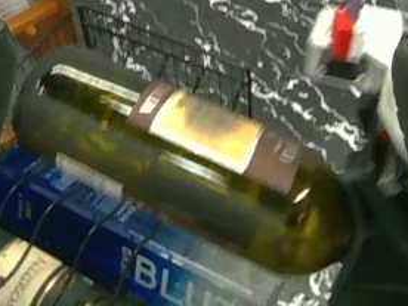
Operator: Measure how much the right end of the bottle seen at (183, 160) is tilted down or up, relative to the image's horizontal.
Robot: 27° down.
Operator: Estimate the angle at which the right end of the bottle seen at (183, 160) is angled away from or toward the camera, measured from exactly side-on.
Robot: 8° toward.
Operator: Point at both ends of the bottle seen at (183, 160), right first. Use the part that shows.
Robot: (349, 245) and (27, 78)
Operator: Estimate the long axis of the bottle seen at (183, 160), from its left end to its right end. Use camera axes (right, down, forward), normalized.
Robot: [0.89, 0.44, -0.11]
